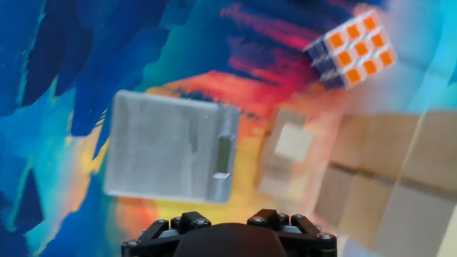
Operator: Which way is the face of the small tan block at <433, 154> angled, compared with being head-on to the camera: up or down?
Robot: Up.
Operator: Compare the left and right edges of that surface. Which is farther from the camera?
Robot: Left.
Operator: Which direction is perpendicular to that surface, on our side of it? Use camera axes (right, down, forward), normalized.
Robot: x=-0.93, y=-0.34, z=-0.15
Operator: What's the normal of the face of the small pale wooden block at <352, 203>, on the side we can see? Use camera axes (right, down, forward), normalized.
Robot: x=-0.95, y=-0.30, z=-0.13
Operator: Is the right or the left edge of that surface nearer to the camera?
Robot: Right.
